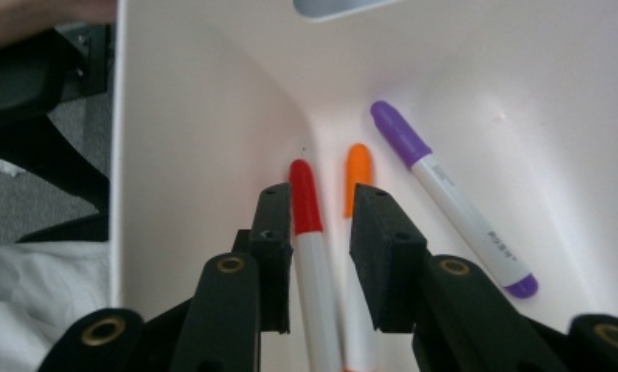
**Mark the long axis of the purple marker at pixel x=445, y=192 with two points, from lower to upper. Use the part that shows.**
x=528, y=298 and x=375, y=102

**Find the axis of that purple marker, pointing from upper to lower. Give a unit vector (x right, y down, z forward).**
[0.52, 0.81, -0.28]

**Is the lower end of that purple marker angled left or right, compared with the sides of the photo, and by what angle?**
38° right.

